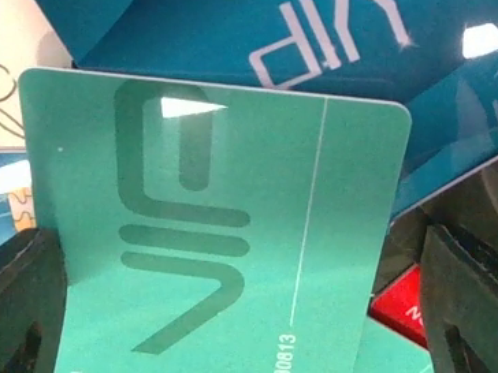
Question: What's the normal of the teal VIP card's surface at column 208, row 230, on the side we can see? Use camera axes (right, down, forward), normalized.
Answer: (-0.02, 0.62, -0.78)

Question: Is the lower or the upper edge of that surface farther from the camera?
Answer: the lower edge

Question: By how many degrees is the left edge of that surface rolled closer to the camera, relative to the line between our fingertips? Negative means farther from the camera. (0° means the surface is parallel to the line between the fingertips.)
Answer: -1

